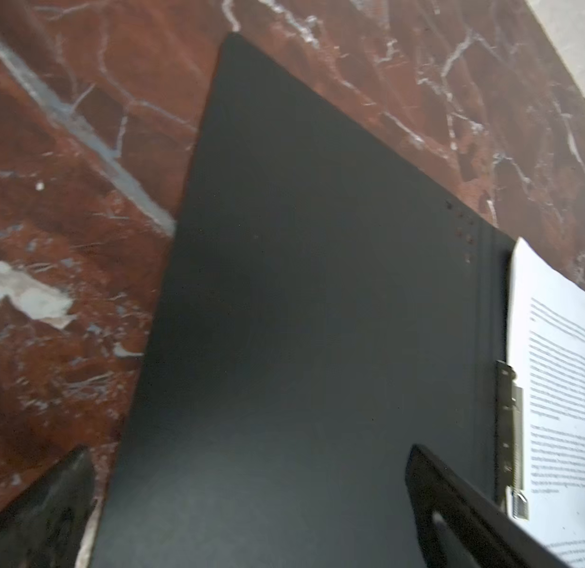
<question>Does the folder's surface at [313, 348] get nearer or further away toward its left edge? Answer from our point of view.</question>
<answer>Nearer.</answer>
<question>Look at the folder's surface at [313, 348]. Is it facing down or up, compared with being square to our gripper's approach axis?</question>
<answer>Up.</answer>
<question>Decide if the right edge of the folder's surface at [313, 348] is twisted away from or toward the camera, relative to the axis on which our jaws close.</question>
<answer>Away.</answer>
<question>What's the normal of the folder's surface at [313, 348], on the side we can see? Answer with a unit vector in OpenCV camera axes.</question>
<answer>x=0.59, y=-0.12, z=-0.80</answer>
